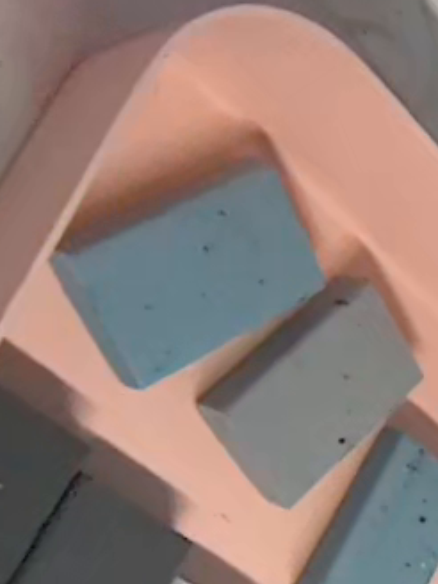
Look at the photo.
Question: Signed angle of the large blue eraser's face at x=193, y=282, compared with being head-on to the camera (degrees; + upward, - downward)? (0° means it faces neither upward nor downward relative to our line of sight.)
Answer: -4

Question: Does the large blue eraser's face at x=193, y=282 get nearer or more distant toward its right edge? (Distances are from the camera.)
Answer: More distant.

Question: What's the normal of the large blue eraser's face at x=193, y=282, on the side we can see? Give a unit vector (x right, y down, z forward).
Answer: [0.47, 0.06, -0.88]

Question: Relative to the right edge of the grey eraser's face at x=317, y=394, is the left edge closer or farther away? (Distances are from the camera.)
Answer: Closer.

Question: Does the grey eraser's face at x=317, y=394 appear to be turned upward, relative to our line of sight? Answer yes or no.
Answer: No.

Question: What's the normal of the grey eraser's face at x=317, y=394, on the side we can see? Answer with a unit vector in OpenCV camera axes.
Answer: [0.49, 0.09, -0.87]

